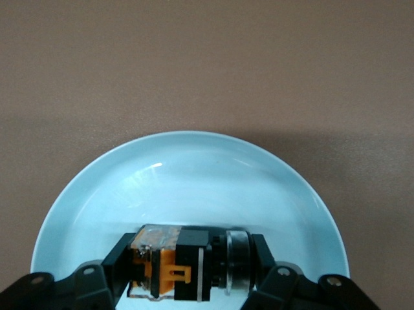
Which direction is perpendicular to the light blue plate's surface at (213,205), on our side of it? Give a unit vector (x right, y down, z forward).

[-0.05, 0.07, -1.00]

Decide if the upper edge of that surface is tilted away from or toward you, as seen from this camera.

Toward

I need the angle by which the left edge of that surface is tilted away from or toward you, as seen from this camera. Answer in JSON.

{"direction": "away", "degrees": 2}

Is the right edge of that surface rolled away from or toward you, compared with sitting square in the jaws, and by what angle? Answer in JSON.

{"direction": "toward", "degrees": 2}

